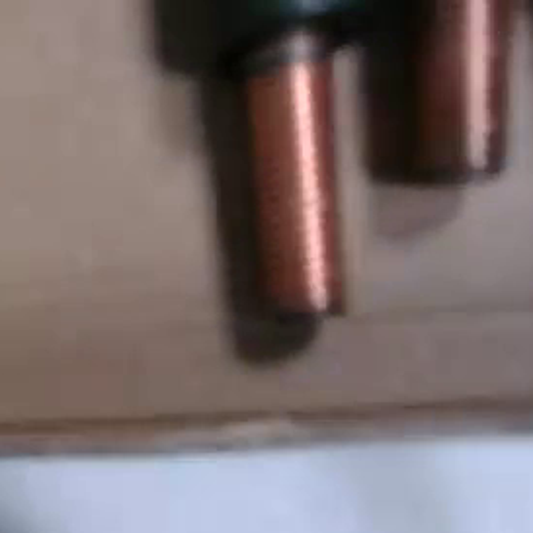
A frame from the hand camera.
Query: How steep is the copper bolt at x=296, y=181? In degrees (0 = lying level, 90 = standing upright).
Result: 6°
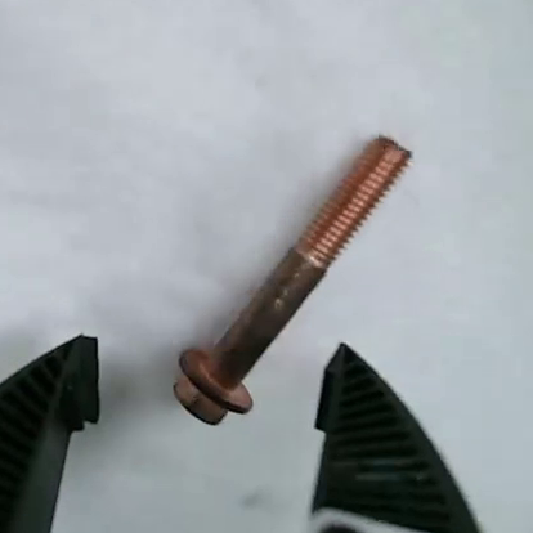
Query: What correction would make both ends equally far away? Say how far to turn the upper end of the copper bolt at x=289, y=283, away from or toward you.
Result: turn it away from me by 3°
